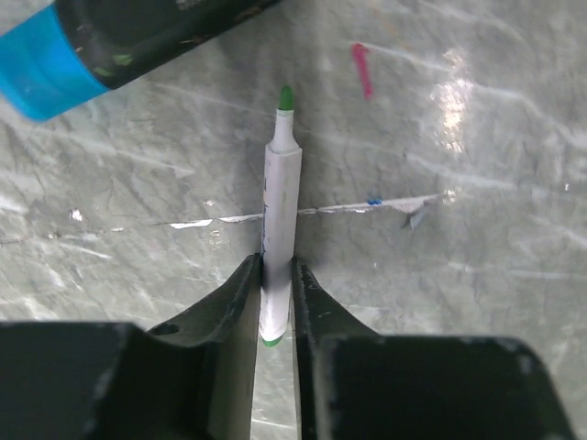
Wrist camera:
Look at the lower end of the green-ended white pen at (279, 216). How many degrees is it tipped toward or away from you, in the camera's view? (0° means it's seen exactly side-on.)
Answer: 33 degrees away from me
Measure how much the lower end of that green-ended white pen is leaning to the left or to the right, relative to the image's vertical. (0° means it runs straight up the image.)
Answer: 4 degrees to the left
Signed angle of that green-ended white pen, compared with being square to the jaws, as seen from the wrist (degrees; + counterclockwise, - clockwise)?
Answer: -4
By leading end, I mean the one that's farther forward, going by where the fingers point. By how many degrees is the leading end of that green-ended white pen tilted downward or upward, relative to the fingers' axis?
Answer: 69 degrees upward
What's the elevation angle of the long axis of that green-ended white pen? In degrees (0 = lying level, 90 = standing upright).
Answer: 1 degree
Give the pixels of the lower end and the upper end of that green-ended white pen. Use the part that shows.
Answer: (271, 346) and (288, 86)
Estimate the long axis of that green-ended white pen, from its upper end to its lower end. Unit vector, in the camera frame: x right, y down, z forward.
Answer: x=-0.08, y=0.87, z=0.48
